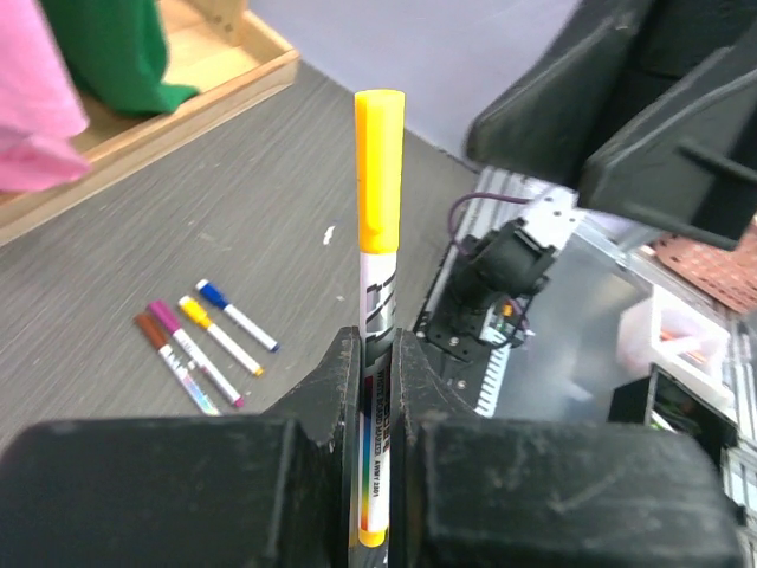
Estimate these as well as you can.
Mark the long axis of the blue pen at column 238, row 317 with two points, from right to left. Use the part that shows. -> column 277, row 350 and column 198, row 282
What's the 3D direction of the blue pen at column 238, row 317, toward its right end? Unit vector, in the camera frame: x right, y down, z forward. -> x=0.76, y=0.65, z=0.03
